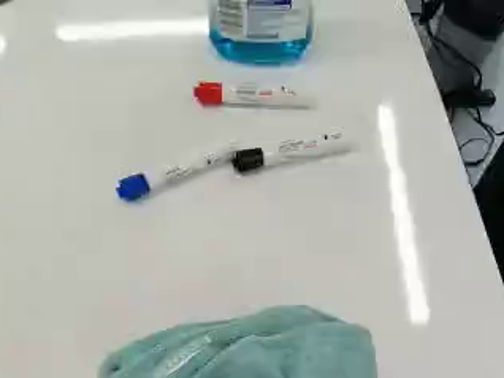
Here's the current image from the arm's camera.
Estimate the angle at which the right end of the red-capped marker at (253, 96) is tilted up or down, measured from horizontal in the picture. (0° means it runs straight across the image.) Down by 4°.
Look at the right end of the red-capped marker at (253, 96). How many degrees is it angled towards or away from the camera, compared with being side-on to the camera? Towards by 2°.
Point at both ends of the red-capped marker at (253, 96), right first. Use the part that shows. (312, 100) and (194, 92)
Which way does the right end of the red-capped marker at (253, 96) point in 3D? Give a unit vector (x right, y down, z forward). x=1.00, y=0.07, z=-0.02
